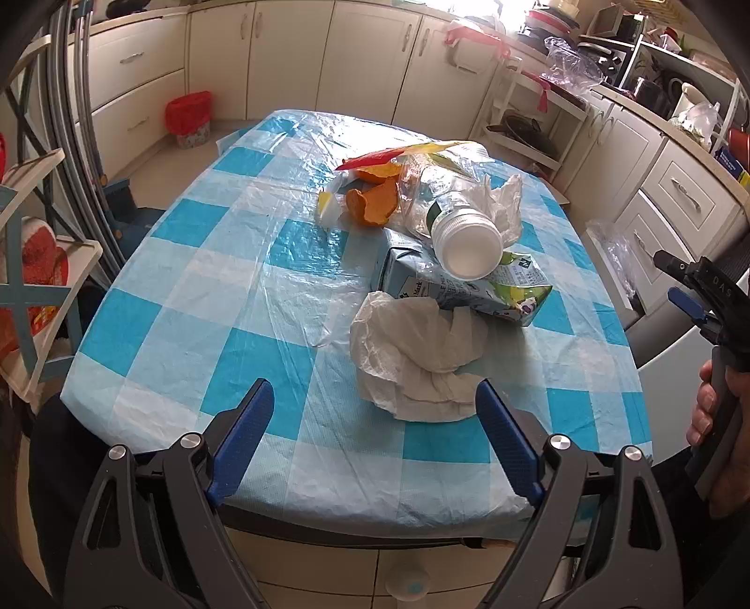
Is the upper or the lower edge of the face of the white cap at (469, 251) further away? lower
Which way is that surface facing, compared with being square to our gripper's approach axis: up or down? down
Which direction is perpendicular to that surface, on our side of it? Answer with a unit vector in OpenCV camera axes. [-0.02, 0.56, -0.83]
